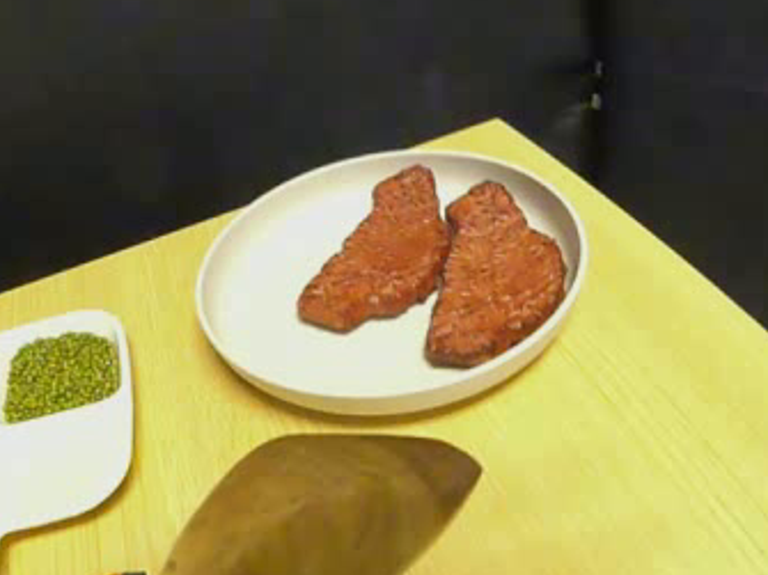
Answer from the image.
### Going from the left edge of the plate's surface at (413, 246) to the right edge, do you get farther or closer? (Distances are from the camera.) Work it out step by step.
Normal (right, down, forward): [-0.27, -0.71, -0.65]
Result: closer

